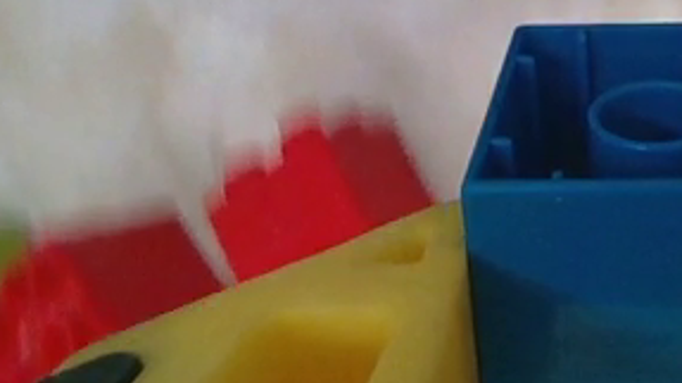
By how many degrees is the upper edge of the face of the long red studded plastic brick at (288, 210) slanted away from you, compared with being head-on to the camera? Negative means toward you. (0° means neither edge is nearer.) -6
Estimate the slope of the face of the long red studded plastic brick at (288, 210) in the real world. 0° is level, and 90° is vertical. 2°.
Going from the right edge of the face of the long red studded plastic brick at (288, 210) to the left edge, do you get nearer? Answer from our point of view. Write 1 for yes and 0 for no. 0
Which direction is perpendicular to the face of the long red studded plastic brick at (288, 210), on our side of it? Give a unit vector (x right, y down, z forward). (-0.52, 0.08, -0.85)
